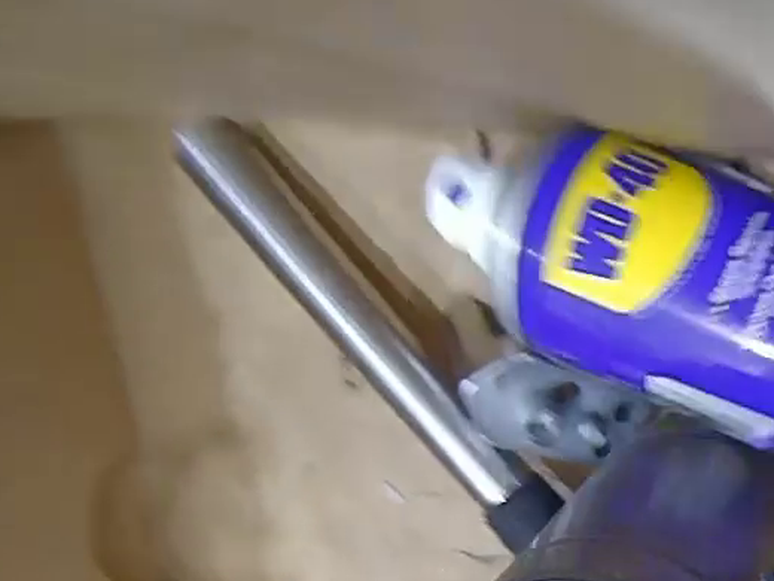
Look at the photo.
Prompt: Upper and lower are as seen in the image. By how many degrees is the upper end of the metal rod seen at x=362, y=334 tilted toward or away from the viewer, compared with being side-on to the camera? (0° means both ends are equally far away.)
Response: away by 24 degrees

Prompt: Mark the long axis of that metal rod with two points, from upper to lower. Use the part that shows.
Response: x=187, y=122 and x=505, y=501

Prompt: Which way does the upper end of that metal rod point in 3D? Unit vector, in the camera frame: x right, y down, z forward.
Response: x=-0.55, y=-0.73, z=0.41

